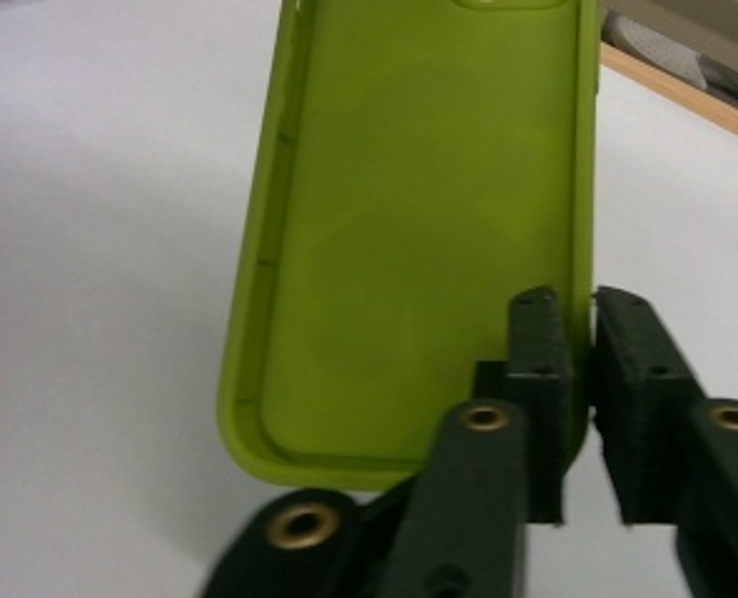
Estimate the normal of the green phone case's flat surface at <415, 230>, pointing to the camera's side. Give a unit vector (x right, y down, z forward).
(-0.34, -0.15, -0.93)

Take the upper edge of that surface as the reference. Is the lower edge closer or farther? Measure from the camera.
Closer.

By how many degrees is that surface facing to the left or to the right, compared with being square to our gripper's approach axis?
Left by 5 degrees.

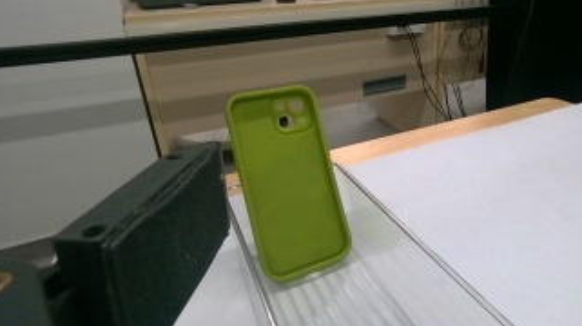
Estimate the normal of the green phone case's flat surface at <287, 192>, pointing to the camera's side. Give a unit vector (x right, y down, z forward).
(0.18, -0.12, -0.98)

